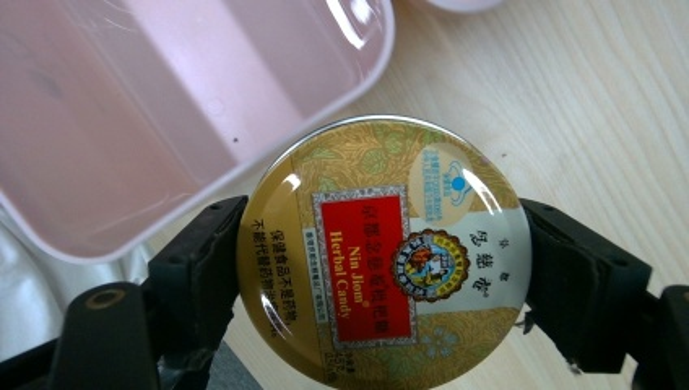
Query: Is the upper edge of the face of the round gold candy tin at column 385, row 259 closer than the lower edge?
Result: Yes
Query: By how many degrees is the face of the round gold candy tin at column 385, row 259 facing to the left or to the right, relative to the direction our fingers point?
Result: To the left by 3°
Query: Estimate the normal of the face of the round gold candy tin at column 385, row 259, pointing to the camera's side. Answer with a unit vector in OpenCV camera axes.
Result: (-0.04, 0.17, -0.98)
